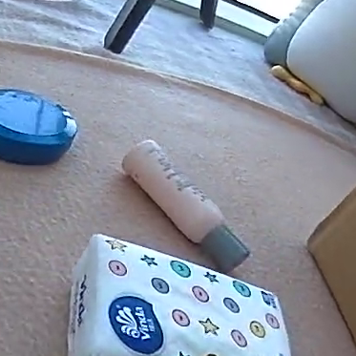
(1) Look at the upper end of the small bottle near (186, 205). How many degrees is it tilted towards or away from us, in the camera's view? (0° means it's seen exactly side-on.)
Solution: 16 degrees away
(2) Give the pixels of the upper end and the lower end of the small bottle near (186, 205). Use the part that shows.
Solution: (131, 148) and (239, 265)
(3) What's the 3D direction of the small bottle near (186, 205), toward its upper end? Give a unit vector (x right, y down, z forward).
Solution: x=-0.63, y=-0.71, z=0.31
